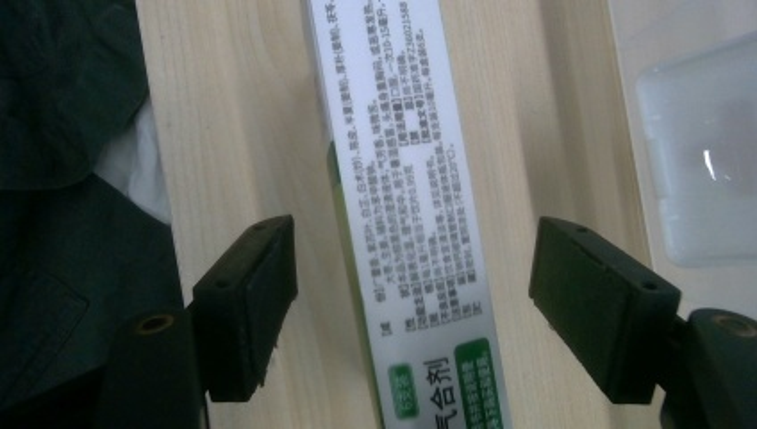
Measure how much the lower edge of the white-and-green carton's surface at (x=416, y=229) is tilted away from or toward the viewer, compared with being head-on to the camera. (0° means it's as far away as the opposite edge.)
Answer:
2° away
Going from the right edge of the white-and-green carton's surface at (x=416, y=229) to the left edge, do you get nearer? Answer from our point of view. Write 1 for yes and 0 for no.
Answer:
1
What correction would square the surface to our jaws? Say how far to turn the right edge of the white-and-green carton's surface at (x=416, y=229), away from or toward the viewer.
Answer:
Turn it 7° toward the viewer
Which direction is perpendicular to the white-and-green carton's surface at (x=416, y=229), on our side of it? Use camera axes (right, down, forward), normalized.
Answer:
x=0.13, y=0.00, z=-0.99
